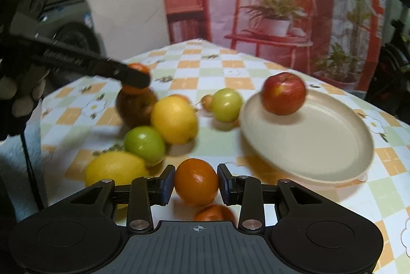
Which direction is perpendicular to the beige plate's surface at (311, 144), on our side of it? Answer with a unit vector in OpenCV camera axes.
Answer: (-0.08, -0.72, -0.69)
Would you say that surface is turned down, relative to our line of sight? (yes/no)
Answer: No
